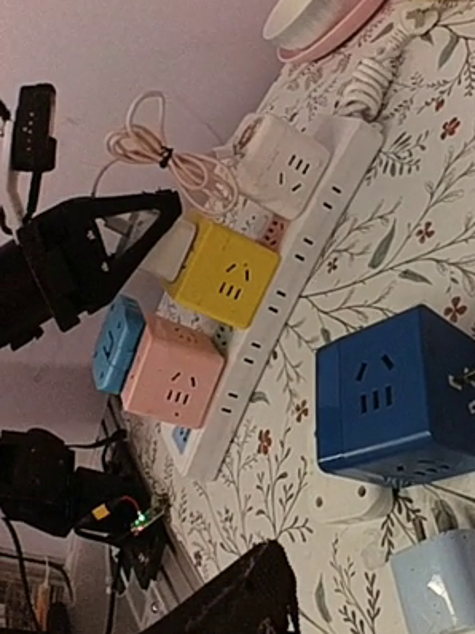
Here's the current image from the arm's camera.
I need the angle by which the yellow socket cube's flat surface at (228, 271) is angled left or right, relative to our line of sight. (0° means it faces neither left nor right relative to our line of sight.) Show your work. Normal (right, down, forward): (0.27, 0.32, -0.91)
Result: 15 degrees right
